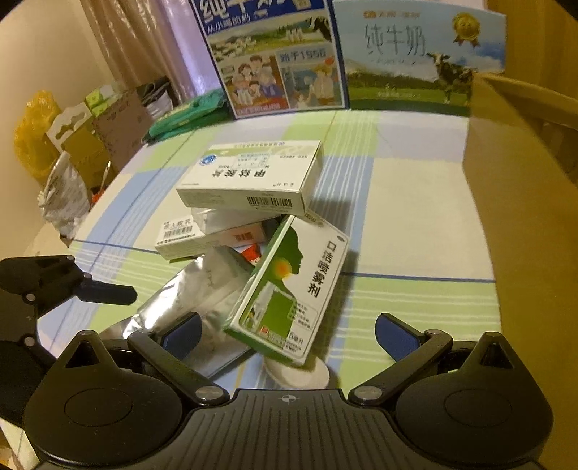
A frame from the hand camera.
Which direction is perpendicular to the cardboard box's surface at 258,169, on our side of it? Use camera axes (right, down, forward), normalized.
x=-0.17, y=-0.62, z=-0.77
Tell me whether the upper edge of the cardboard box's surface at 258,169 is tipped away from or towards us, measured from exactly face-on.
away
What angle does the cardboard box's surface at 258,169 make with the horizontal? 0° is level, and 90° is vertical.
3°
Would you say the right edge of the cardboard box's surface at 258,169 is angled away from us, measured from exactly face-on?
no
